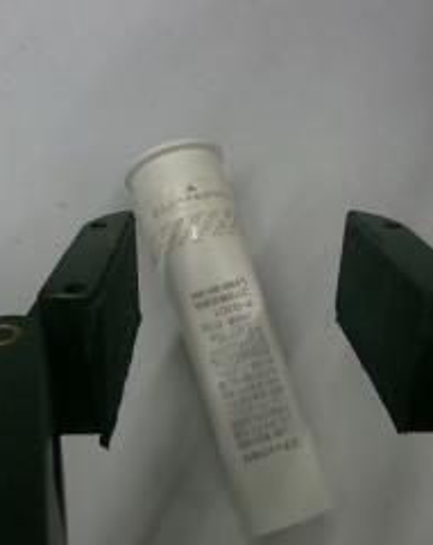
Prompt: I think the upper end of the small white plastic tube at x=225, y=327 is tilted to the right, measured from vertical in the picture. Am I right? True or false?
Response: False

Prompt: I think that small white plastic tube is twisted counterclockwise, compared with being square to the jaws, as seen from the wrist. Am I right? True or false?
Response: True

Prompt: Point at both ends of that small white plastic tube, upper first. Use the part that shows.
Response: x=161, y=145 and x=295, y=525

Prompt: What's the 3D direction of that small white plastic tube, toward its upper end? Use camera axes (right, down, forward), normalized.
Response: x=-0.33, y=-0.92, z=0.22

